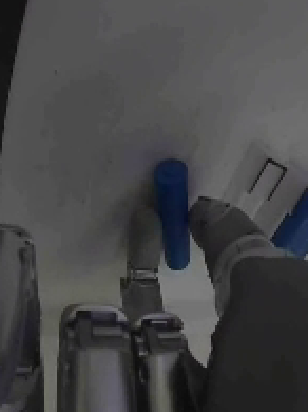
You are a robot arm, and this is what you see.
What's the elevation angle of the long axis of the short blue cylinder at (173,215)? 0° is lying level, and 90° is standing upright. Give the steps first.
Ends: upper (168,159); lower (179,269)
Axis, lower to upper (right, down, forward): (-0.14, -0.72, -0.68)
Up: (0.38, 0.55, -0.75)
Result: 3 degrees
